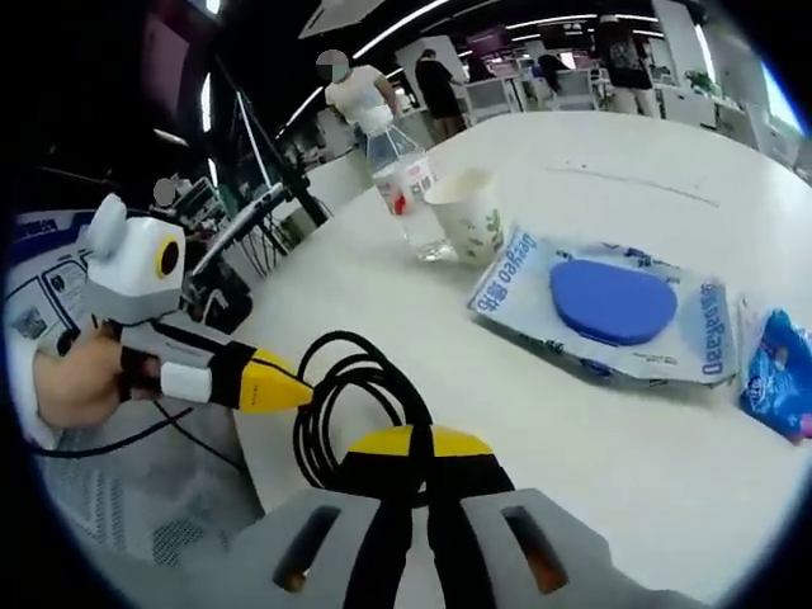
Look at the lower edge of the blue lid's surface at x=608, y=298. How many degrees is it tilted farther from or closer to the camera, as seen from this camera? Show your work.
Normal (right, down, forward): (-0.41, -0.68, -0.61)
Result: Closer to the camera by 45°.
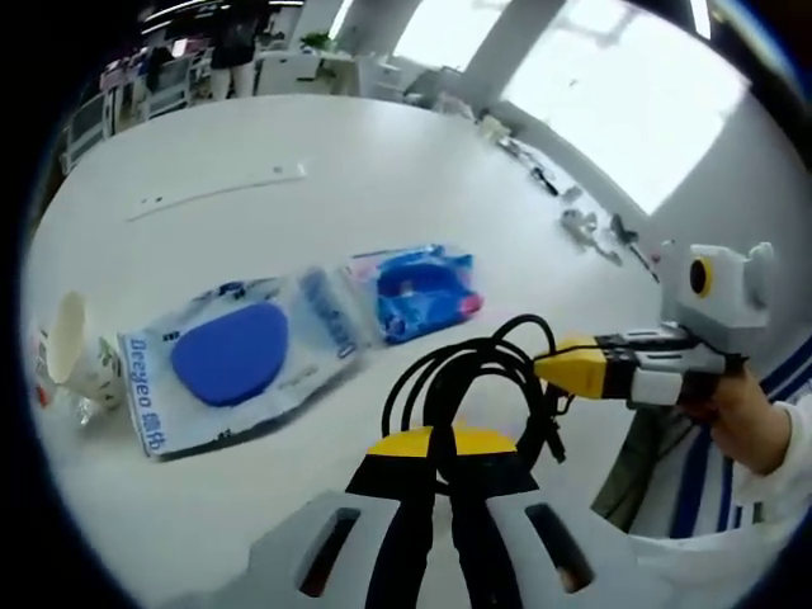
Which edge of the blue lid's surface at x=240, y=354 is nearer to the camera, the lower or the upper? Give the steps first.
Normal (right, down, forward): (0.31, -0.58, -0.75)
Result: The lower edge.
